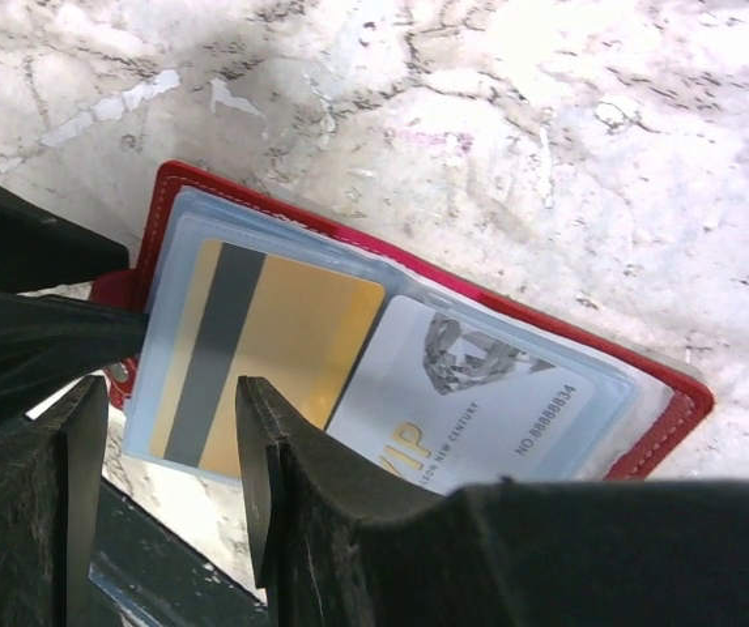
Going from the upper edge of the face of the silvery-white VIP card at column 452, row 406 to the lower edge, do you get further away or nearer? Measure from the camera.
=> Further away
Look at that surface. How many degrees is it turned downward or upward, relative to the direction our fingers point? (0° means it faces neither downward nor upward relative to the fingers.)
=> 26 degrees upward
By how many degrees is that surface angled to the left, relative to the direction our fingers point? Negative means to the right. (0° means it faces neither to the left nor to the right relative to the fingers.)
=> 33
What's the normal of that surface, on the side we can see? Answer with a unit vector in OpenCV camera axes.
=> (-0.23, 0.35, -0.91)
